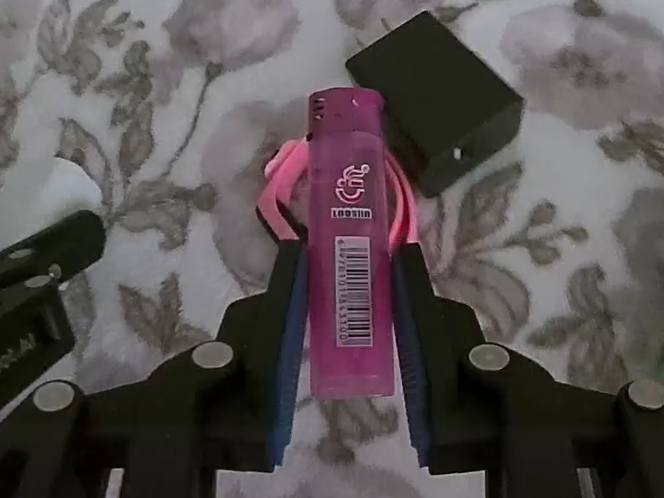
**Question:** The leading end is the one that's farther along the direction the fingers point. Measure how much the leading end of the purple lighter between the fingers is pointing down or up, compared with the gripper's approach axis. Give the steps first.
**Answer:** Ends: upper (345, 87); lower (353, 398)
Axis, lower to upper (right, down, forward): [-0.02, -1.00, 0.10]
Fingers: [0.02, -0.49, 0.87]
Result: up by 55 deg

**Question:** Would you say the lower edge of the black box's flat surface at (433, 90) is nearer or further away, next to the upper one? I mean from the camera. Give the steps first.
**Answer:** Normal (right, down, forward): [-0.24, -0.26, -0.93]
Result: nearer

